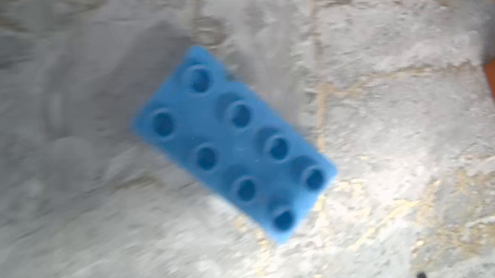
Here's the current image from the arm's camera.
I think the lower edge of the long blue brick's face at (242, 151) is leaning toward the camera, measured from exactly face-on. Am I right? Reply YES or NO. NO
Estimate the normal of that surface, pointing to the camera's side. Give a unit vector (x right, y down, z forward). (0.10, 0.20, -0.97)
